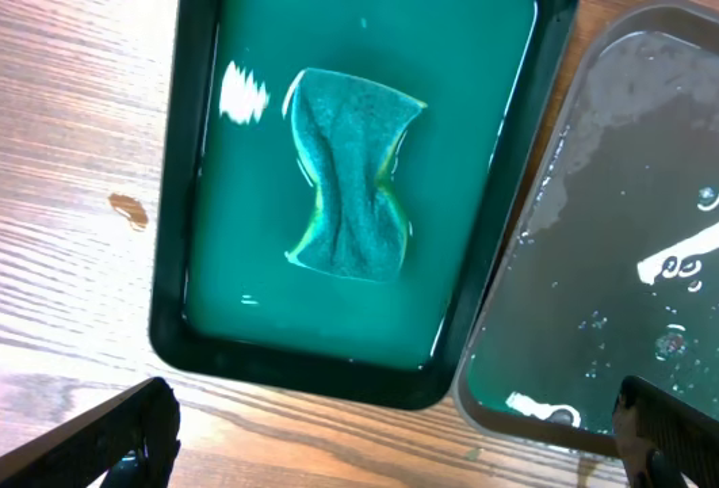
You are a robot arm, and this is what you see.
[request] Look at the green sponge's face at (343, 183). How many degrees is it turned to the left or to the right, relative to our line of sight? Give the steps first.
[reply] Normal (right, down, forward): (-0.06, 0.30, -0.95)
Result: 5° to the left
